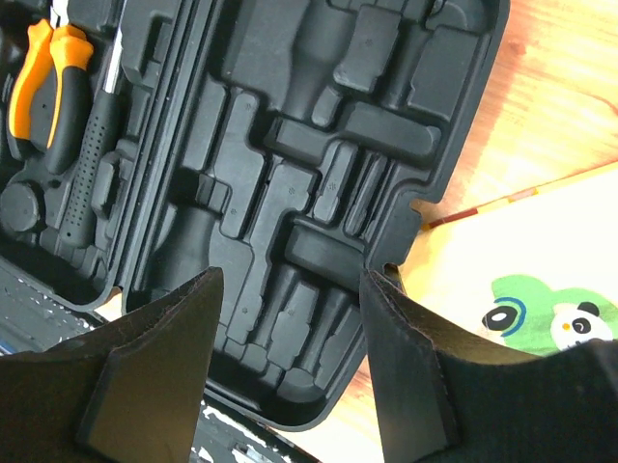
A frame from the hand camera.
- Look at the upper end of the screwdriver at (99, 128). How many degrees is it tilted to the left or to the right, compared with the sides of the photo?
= 14 deg right
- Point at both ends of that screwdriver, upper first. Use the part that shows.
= (130, 3) and (70, 247)
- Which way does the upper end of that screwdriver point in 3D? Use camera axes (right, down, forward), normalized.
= (0.34, -0.92, -0.19)
